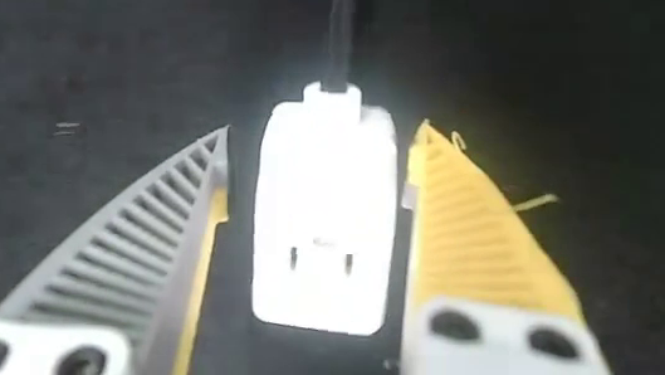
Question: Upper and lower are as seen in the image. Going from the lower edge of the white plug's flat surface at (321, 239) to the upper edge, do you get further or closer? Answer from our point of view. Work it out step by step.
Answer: Normal (right, down, forward): (0.05, 0.31, -0.95)
Result: closer

